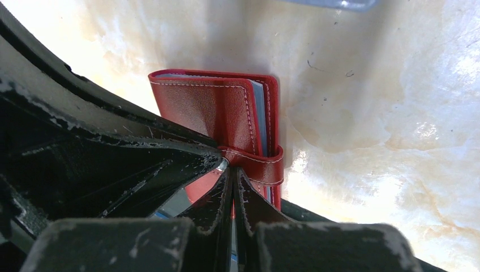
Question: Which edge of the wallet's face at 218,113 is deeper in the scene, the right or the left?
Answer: The left edge

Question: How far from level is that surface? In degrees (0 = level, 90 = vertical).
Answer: 1°

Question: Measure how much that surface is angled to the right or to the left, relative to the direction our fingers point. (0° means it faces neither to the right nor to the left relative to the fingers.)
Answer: 29° to the left

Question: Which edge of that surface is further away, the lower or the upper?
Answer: The lower edge

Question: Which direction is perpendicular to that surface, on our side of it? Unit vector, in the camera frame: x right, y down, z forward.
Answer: x=-0.47, y=0.52, z=-0.71

